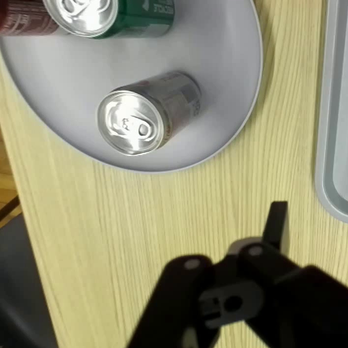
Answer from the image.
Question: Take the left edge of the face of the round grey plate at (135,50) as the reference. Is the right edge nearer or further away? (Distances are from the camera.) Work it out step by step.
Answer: Normal (right, down, forward): x=-0.37, y=0.33, z=-0.87
Result: Nearer

